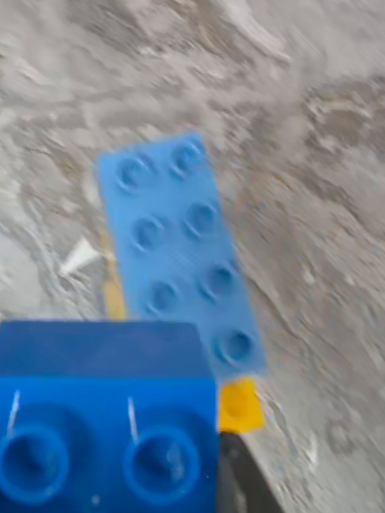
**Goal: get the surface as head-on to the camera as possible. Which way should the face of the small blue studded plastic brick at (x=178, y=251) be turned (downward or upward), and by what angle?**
Turn it down by 4 deg

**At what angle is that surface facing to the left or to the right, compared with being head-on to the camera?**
Right by 5 deg

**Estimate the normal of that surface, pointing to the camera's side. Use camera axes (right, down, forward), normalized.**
(0.10, -0.07, -0.99)

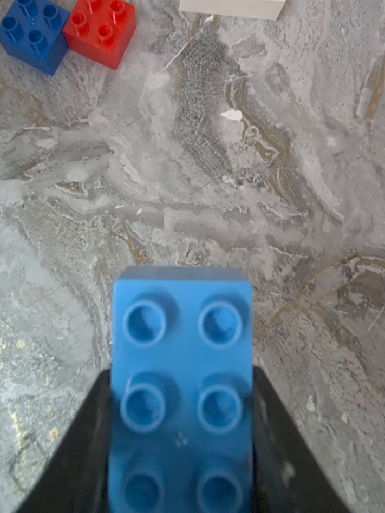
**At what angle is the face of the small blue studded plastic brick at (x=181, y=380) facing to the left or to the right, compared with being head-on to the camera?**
Right by 3 deg

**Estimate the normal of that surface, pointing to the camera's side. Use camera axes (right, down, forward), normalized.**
(0.08, 0.03, -1.00)

